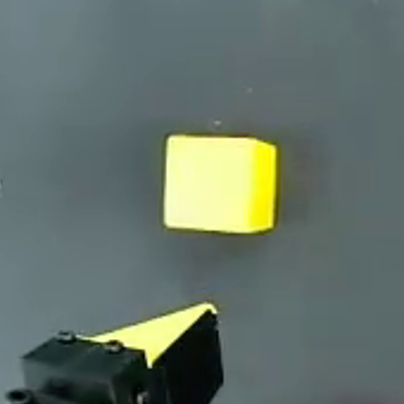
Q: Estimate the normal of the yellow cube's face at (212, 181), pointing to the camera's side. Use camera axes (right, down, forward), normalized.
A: x=-0.38, y=0.01, z=-0.93
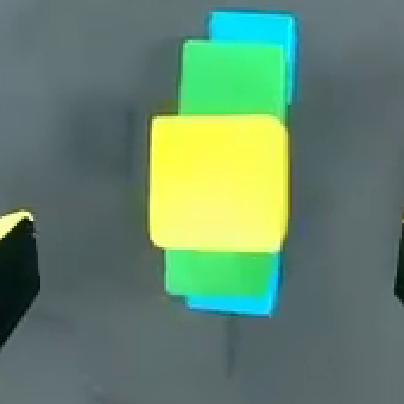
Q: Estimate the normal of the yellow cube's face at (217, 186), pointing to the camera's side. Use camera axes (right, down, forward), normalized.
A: x=-0.11, y=0.08, z=-0.99
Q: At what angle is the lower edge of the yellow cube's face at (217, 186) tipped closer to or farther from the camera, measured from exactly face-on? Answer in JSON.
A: {"direction": "farther", "degrees": 3}
